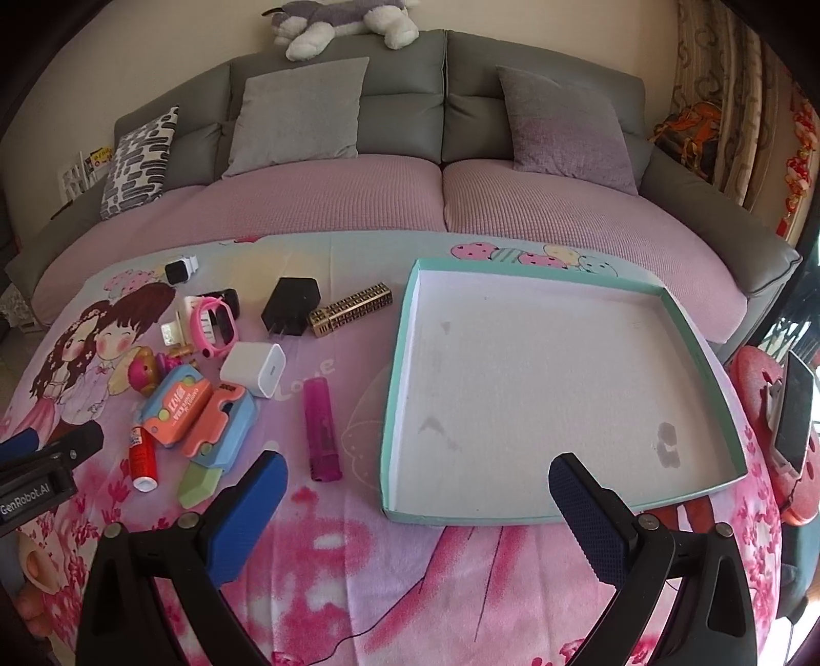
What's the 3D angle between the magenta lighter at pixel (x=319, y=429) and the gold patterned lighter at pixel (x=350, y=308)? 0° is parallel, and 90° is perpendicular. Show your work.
Ends: upper (x=314, y=377); lower (x=326, y=481)
Axis, lower to upper (right, down, forward): x=-0.25, y=-0.66, z=0.70
Other ends: right (x=390, y=291); left (x=310, y=326)
Other axis, left to right: x=0.85, y=-0.40, z=0.36
Result: 72 deg
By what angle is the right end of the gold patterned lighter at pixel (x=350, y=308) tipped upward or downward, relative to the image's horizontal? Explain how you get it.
Ends: right (x=390, y=291); left (x=310, y=326)
Result: upward by 23 deg
